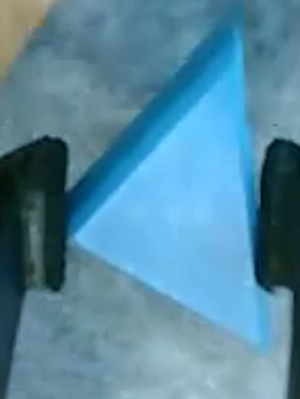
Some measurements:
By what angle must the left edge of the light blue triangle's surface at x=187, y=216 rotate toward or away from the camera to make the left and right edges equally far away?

Turn it 5° away from the camera

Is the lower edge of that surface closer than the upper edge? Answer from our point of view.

Nope

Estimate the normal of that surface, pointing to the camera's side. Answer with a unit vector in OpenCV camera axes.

[0.04, 0.46, -0.89]

